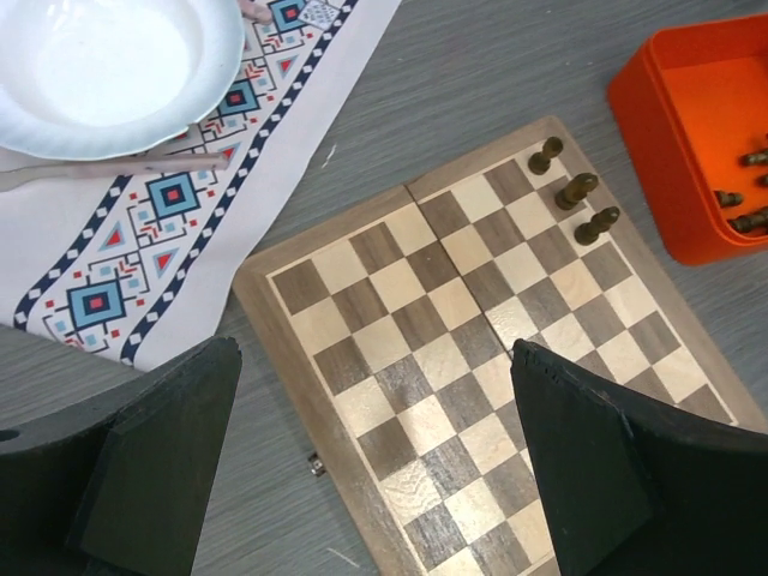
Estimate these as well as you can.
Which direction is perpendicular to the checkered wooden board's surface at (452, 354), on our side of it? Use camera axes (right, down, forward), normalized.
(0.09, -0.25, -0.97)
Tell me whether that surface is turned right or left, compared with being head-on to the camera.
Right
